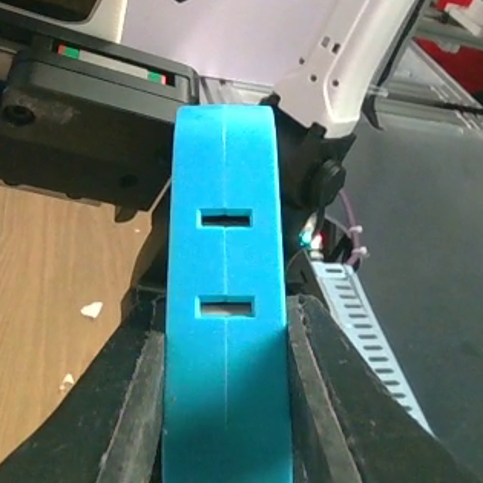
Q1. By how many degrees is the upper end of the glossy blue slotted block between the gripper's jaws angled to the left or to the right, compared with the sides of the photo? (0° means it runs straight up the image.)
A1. Left by 1 degree.

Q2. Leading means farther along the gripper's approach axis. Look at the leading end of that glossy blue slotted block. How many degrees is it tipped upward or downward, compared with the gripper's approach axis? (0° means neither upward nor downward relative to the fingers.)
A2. Up by 34 degrees.

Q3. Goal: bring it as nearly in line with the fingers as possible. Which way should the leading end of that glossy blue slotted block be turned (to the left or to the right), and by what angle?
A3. 0 degrees.

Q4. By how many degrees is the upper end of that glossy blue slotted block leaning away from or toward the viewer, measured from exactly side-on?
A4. Away by 17 degrees.

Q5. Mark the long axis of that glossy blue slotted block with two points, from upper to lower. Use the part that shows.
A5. (222,106) and (228,482)

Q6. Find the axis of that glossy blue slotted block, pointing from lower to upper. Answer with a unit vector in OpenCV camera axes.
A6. x=-0.03, y=-0.94, z=0.33

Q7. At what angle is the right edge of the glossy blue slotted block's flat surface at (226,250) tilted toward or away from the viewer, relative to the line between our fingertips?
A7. Away by 1 degree.

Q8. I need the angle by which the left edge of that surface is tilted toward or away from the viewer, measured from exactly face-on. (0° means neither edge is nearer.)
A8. Toward by 1 degree.

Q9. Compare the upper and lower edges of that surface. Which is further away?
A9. Upper.

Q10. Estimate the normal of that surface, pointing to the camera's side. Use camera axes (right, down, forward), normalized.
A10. x=0.03, y=-0.35, z=-0.94

